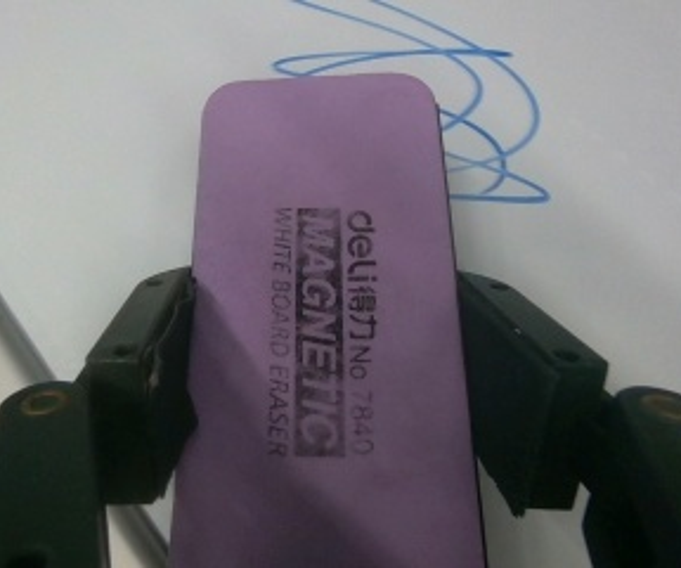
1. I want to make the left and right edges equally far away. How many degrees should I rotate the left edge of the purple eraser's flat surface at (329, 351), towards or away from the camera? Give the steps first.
Normal (right, down, forward): [0.04, -0.26, -0.96]
Result: Turn it 1 degree away from the camera.
